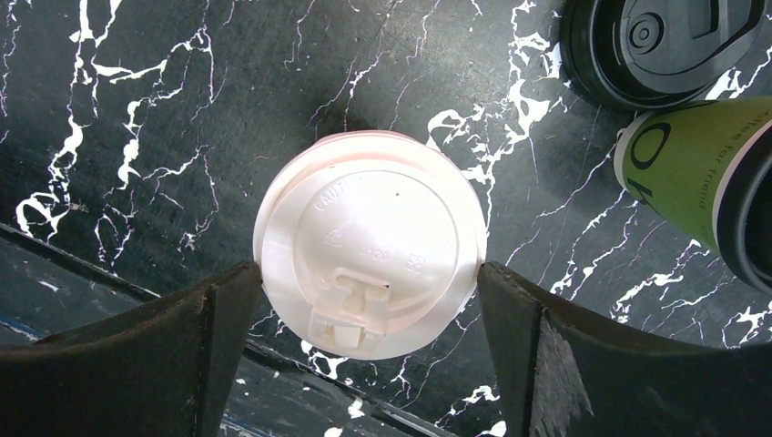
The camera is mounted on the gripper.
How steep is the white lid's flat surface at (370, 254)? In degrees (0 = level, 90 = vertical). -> 1 degree.
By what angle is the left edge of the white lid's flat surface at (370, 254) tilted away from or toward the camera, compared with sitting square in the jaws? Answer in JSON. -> {"direction": "toward", "degrees": 1}
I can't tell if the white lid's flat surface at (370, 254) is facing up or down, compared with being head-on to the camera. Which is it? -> Down.
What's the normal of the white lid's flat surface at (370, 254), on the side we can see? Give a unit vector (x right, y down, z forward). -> x=0.03, y=0.33, z=-0.94
